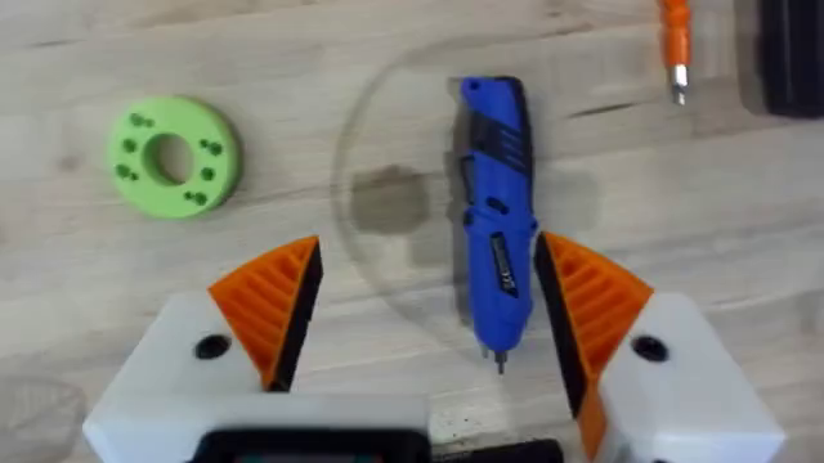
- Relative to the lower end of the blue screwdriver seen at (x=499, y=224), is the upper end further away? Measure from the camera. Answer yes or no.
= no
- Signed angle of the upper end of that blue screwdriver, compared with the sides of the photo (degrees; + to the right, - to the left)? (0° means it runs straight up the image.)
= -1
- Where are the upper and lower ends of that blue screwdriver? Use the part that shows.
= (x=496, y=75) and (x=502, y=373)
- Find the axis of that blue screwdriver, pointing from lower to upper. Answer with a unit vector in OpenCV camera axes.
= [-0.05, -0.98, -0.17]
